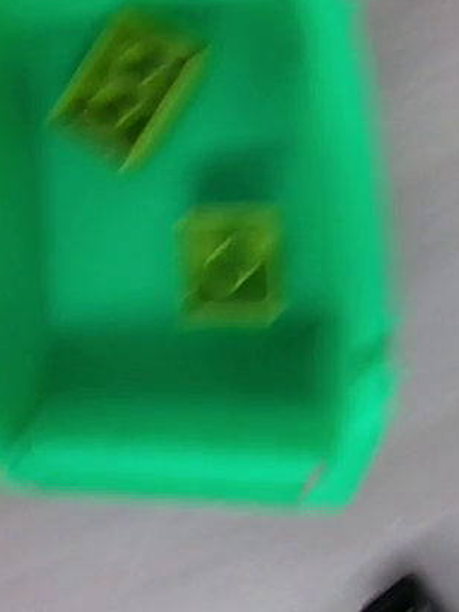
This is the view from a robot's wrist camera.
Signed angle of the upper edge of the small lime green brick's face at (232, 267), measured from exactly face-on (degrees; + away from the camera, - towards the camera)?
0
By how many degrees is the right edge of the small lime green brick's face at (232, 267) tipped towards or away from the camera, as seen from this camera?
7° towards
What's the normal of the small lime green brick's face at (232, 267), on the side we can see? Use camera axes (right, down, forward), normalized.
(-0.13, 0.06, -0.99)
